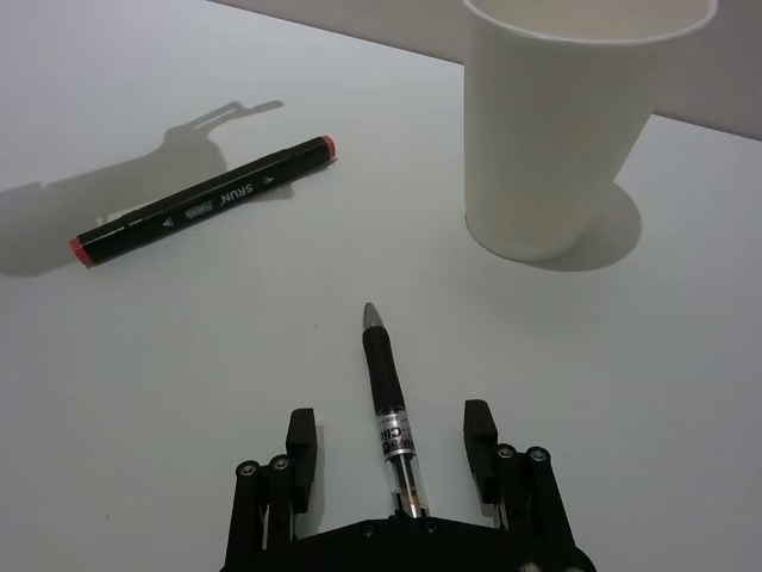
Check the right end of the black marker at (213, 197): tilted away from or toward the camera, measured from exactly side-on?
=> Away
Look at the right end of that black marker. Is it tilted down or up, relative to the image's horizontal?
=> Up
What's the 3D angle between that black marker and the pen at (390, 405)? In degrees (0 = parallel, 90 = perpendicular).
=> 65 degrees
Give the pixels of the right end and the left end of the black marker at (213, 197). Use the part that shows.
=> (334, 145) and (76, 255)
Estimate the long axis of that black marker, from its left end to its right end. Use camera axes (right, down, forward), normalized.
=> [0.81, -0.46, 0.36]
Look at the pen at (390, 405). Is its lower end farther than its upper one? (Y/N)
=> N
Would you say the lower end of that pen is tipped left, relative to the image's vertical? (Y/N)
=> N
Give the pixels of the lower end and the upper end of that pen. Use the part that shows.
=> (414, 519) and (367, 303)
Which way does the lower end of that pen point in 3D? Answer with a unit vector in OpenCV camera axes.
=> [0.19, 0.77, -0.61]
